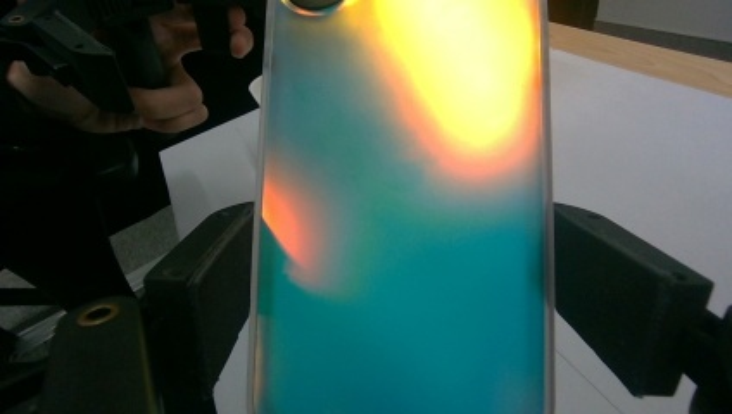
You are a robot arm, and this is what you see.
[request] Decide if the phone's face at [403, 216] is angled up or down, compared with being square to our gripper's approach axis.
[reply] up
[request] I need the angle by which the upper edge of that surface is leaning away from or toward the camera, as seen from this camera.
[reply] away from the camera by 4 degrees
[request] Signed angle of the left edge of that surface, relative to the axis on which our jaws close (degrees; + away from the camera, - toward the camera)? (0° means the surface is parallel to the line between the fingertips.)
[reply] 5
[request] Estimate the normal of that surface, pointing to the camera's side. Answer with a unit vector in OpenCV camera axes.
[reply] [-0.08, -0.09, -0.99]
